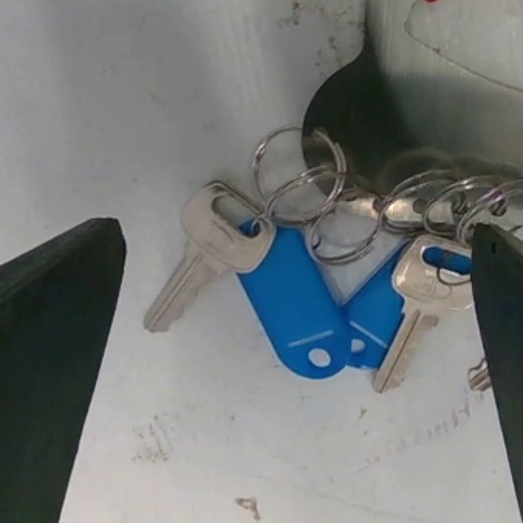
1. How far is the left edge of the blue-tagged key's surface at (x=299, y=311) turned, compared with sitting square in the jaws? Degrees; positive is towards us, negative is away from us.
-3
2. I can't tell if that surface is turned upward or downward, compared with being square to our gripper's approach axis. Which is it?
Up.
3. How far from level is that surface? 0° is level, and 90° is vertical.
8 degrees.
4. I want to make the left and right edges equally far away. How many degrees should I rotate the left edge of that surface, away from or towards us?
Turn it 6 degrees towards us.
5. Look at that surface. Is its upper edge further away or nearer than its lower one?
Nearer.
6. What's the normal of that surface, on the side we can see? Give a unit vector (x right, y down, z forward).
x=-0.15, y=0.37, z=-0.92
